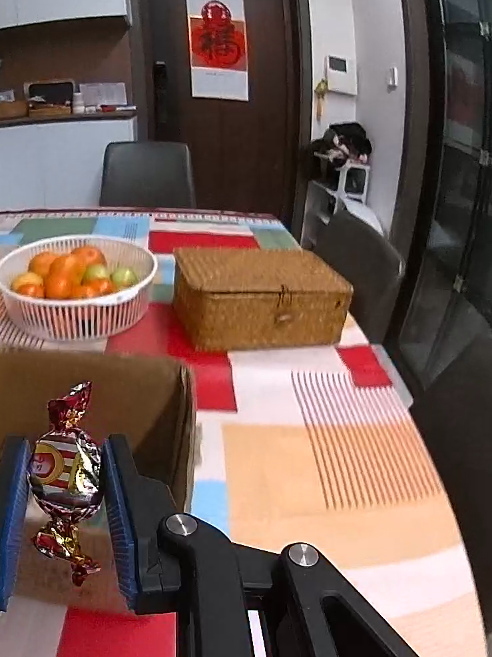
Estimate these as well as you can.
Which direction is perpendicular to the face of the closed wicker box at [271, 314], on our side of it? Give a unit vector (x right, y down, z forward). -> x=0.33, y=0.50, z=-0.80
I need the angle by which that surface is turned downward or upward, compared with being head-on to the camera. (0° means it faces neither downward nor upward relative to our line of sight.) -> downward by 31°
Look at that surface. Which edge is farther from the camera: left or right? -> the right edge
